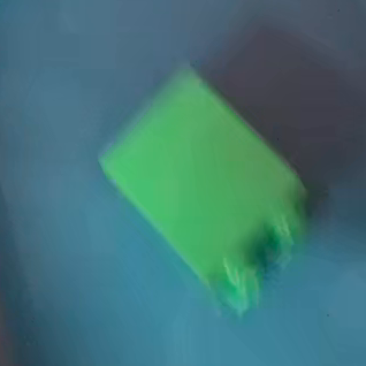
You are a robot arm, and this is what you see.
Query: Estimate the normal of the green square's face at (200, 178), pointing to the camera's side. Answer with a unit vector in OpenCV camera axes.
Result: [-0.16, -0.19, -0.97]
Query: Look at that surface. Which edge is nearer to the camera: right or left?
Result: Right
